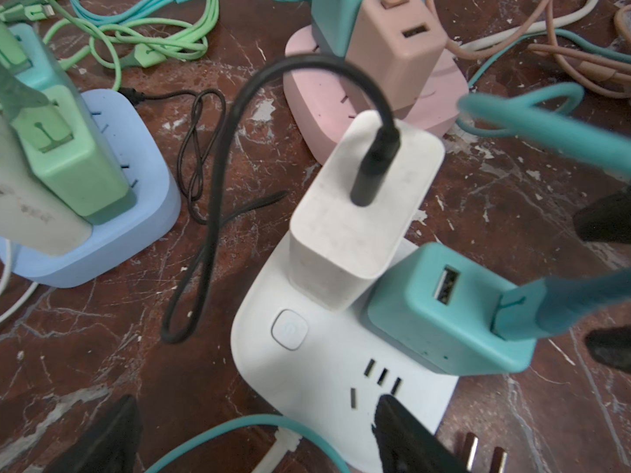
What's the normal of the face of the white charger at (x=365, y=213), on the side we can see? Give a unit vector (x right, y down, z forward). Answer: x=0.10, y=-0.36, z=-0.93
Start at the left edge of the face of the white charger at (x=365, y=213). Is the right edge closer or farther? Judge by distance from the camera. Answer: farther
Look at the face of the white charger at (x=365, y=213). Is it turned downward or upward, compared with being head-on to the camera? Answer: up
